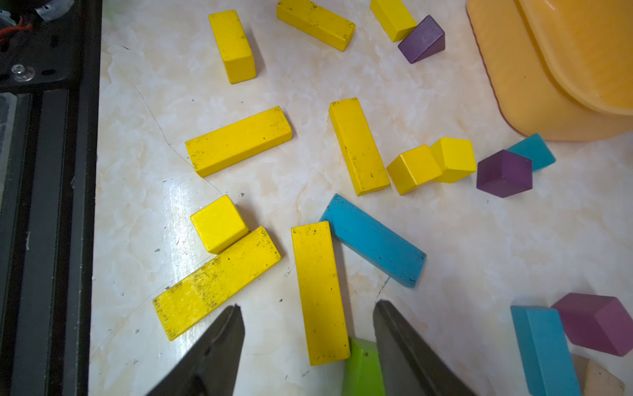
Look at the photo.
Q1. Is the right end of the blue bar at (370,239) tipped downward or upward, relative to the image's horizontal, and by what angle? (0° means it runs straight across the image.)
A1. 37° down

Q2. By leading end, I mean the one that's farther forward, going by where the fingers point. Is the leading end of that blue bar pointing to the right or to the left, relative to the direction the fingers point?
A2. left

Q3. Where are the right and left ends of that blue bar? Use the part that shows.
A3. (420,277) and (326,206)

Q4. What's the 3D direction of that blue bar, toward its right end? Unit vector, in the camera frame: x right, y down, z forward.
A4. (0.82, 0.57, -0.05)

